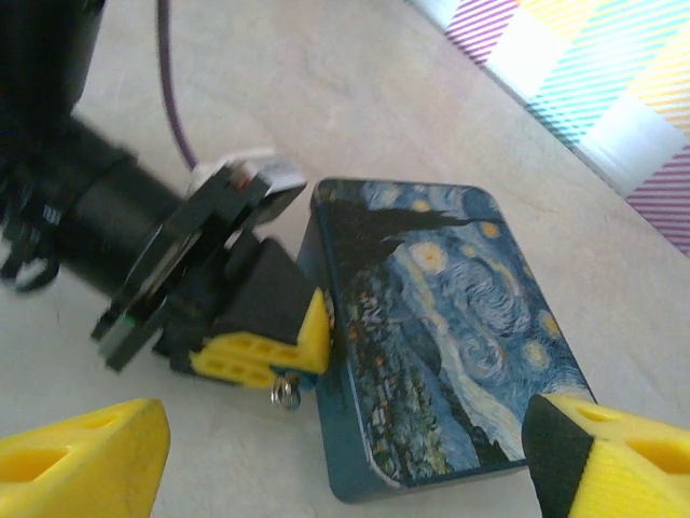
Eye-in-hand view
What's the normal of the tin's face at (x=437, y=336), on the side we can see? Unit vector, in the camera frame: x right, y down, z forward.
x=0.25, y=-0.57, z=-0.78

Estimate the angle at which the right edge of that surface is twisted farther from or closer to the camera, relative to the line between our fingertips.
Farther from the camera by 15°.

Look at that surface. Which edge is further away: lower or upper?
The upper edge.

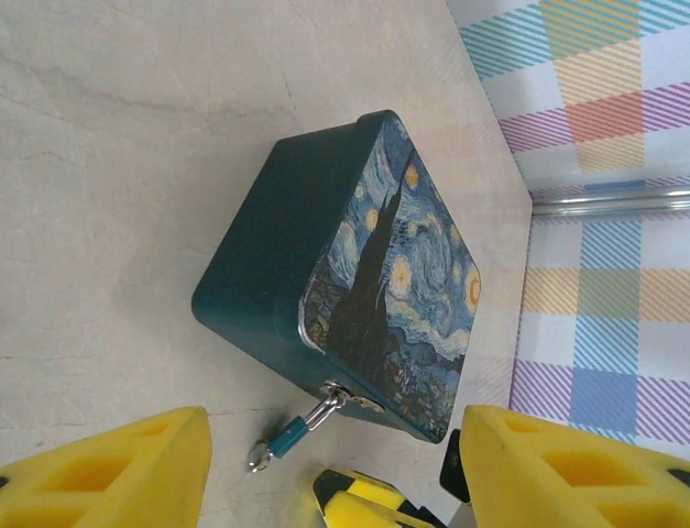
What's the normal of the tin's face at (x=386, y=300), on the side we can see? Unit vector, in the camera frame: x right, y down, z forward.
x=0.81, y=0.02, z=-0.59

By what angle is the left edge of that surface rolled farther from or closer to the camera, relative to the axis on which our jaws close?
Closer to the camera by 52°.

